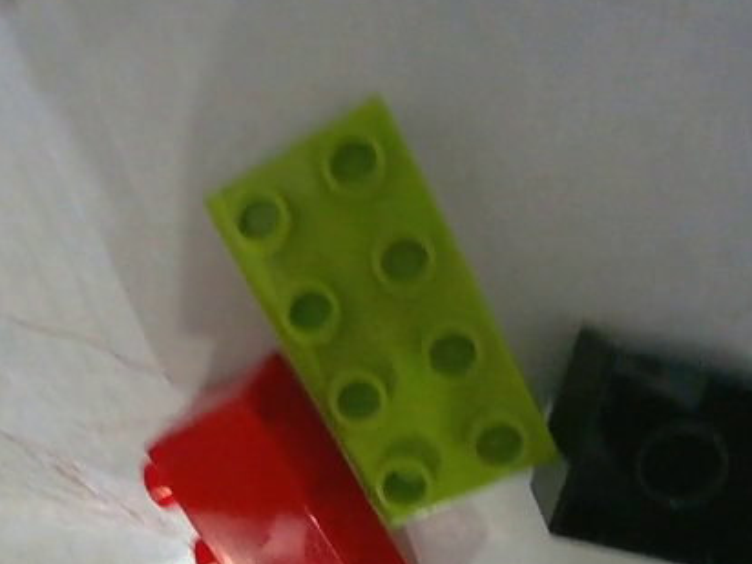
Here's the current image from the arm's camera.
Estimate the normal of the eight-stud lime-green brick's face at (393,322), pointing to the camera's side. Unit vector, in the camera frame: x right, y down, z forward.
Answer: [0.02, 0.09, -1.00]
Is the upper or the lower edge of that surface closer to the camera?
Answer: upper
